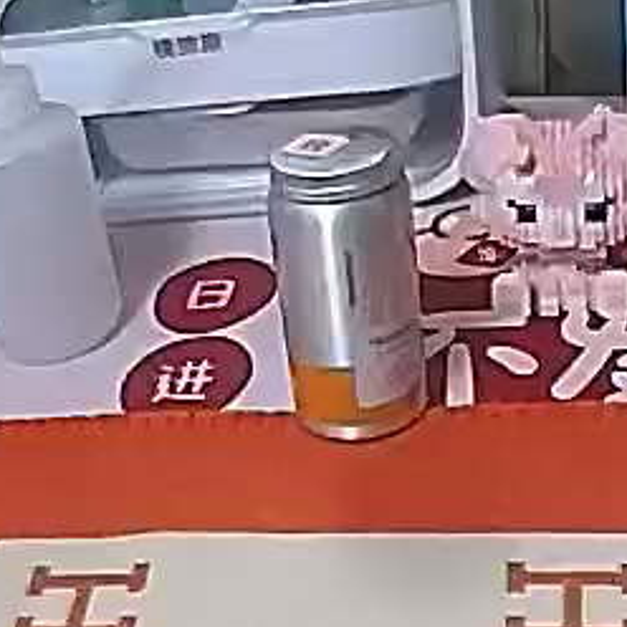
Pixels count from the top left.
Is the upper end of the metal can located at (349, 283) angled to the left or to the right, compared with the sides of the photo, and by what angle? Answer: Left by 6 degrees
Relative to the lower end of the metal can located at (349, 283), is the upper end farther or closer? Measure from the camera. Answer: Closer
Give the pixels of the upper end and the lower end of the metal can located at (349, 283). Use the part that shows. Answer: (334, 129) and (365, 438)
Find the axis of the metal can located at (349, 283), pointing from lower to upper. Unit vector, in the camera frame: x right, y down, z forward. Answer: (-0.11, -0.91, -0.40)
